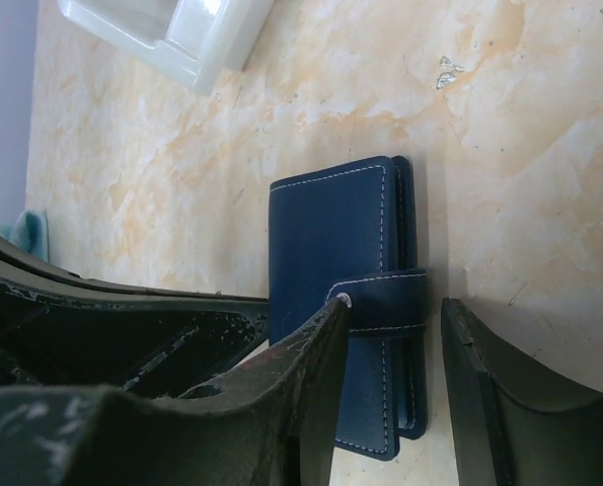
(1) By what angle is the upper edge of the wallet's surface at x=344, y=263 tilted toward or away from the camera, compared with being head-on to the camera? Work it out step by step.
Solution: Normal (right, down, forward): x=-0.78, y=-0.08, z=-0.62
Result: 3° away
